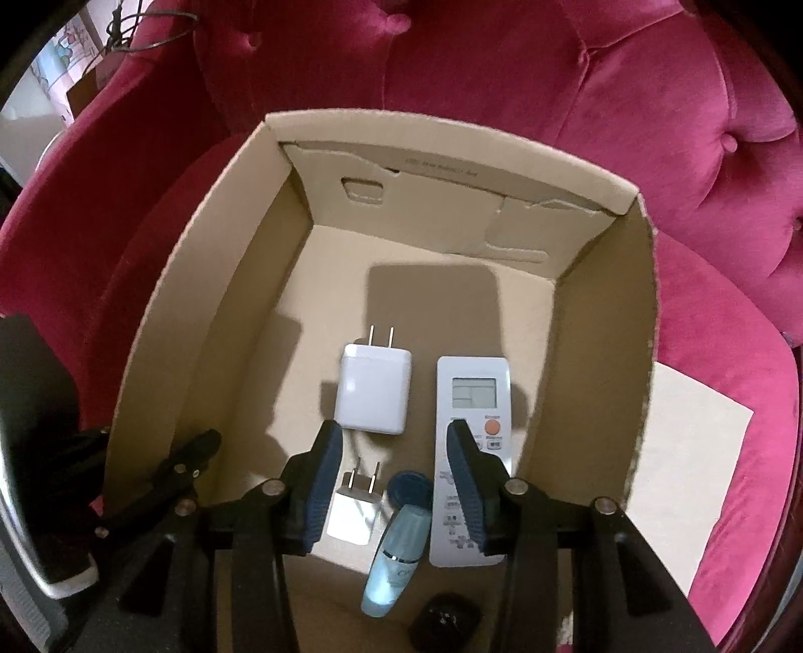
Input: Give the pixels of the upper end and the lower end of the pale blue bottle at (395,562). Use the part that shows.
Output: (419,506) and (369,616)
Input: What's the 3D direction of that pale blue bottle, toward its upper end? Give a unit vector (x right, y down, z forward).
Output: x=0.34, y=-0.89, z=0.30
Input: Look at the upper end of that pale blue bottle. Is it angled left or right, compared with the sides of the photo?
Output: right
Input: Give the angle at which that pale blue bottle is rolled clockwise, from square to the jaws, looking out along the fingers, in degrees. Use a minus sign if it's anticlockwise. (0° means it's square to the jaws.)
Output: 23
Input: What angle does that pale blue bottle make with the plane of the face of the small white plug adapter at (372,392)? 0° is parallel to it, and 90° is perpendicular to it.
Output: 4 degrees
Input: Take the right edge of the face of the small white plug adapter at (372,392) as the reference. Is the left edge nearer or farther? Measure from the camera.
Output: farther
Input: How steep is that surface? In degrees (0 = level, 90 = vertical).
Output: 3 degrees
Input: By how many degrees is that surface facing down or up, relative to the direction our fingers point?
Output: 28 degrees up
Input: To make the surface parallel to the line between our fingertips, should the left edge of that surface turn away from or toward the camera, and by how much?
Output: turn it 6 degrees toward the camera
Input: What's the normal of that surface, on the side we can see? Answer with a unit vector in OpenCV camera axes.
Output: x=-0.09, y=-0.29, z=-0.95
